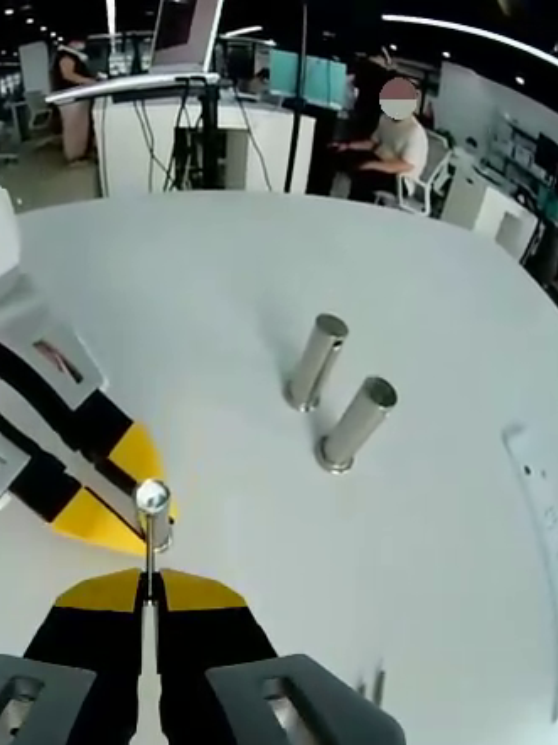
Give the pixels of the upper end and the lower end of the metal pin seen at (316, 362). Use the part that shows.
(335, 316) and (295, 408)

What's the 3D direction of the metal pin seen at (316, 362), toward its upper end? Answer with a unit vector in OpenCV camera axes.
x=0.25, y=-0.67, z=-0.70

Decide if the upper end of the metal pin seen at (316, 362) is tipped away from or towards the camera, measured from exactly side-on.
towards the camera

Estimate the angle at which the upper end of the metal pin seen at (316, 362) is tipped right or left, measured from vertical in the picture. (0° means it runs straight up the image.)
23 deg right

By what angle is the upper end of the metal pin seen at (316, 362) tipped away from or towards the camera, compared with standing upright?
1 deg away from the camera

